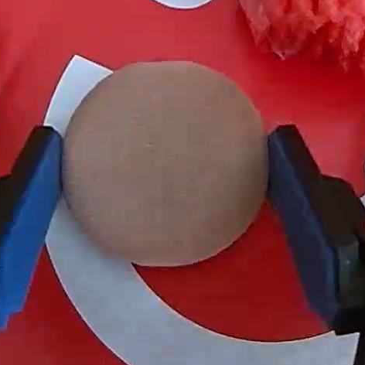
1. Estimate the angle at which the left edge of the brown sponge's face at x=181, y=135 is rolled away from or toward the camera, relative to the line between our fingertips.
Away by 3 degrees
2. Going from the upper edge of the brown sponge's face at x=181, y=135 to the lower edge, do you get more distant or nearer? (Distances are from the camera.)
Nearer
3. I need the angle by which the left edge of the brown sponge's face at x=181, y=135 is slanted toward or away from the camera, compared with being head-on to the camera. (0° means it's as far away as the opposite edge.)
0 degrees
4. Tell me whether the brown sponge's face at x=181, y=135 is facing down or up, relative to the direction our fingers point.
Up
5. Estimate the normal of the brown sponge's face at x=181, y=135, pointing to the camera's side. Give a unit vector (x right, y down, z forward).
[0.00, -0.17, -0.99]
